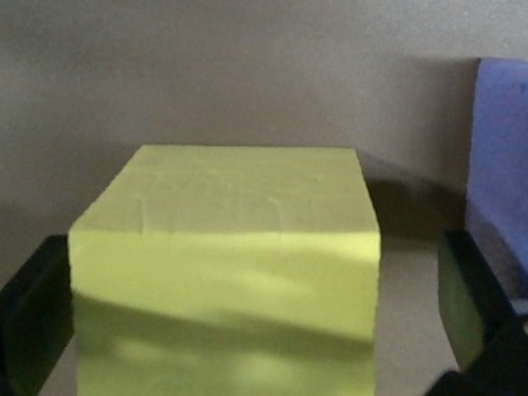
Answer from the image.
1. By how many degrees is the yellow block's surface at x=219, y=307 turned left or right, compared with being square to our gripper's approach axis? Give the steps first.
Normal (right, down, forward): (-0.04, 0.34, -0.94)
Fingers: (0.05, -0.39, 0.92)
Result: 0°
